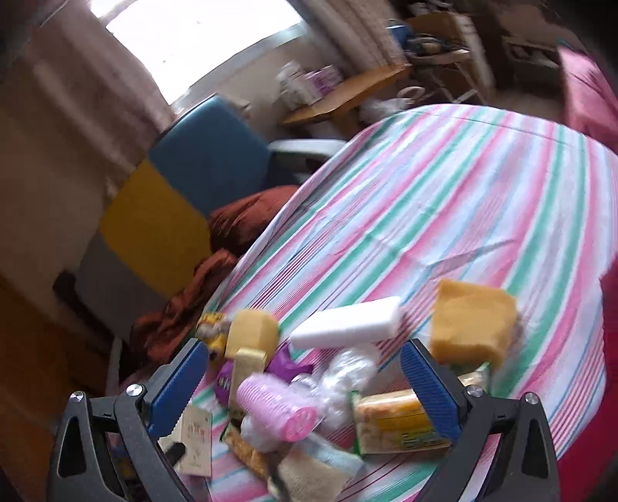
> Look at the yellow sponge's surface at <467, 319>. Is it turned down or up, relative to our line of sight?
up
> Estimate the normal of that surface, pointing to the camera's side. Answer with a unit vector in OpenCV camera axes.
x=-0.41, y=-0.68, z=-0.61
